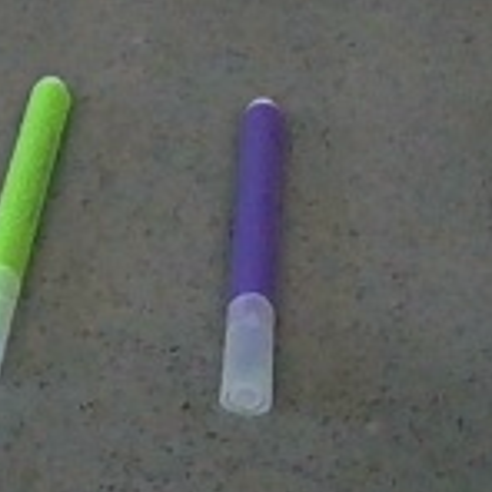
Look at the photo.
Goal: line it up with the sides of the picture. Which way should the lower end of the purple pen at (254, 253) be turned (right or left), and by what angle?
turn it 4 degrees right

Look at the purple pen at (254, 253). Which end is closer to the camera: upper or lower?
lower

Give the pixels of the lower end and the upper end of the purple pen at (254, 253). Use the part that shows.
(244, 414) and (265, 100)

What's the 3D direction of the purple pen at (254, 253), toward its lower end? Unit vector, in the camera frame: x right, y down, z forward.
[-0.06, 0.70, -0.71]

